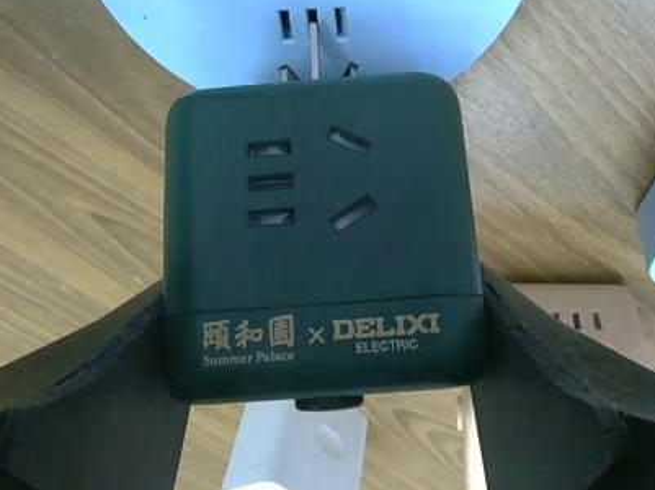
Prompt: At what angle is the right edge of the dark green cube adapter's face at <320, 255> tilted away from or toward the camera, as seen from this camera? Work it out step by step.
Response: Normal (right, down, forward): [-0.07, -0.18, -0.98]
Result: toward the camera by 4 degrees

